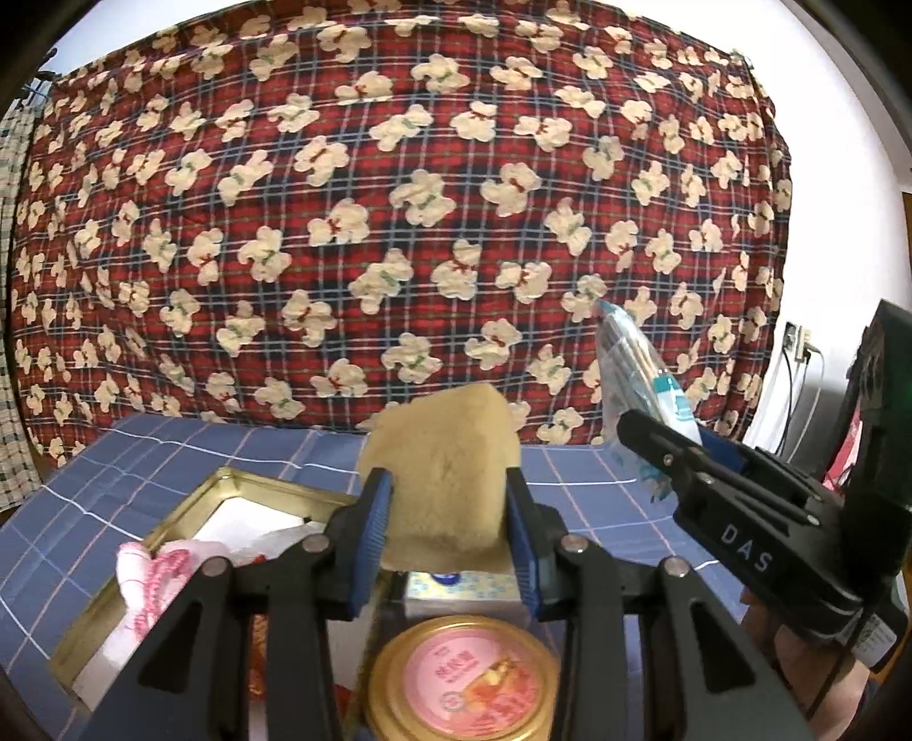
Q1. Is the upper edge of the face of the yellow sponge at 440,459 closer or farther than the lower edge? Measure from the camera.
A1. farther

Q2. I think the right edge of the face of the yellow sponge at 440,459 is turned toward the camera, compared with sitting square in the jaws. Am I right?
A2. yes

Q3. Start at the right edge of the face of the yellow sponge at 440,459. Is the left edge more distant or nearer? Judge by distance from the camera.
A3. more distant

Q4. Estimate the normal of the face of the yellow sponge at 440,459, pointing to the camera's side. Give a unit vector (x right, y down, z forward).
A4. (-0.46, -0.63, -0.62)

